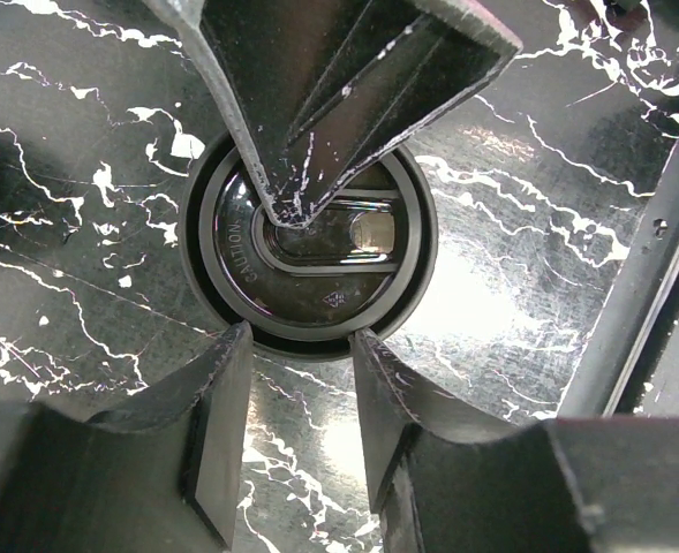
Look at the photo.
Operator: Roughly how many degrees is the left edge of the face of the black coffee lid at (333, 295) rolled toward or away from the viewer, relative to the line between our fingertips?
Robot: 5 degrees toward the viewer
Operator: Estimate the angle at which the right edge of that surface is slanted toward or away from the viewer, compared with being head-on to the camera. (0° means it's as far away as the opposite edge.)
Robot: 8 degrees away from the viewer
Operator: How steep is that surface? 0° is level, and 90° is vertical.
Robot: 3 degrees
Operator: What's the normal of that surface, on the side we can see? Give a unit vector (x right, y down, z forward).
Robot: (0.14, -0.01, -0.99)
